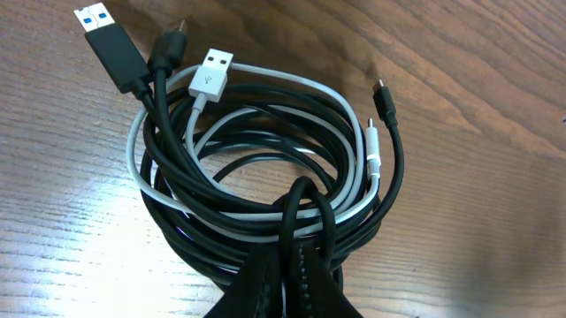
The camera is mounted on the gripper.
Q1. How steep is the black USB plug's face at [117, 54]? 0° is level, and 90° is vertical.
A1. 26°

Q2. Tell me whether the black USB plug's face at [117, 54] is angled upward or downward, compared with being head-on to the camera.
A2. Up

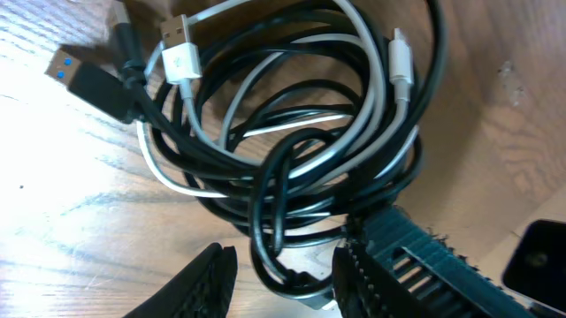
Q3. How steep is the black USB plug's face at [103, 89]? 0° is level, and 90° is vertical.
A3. 40°

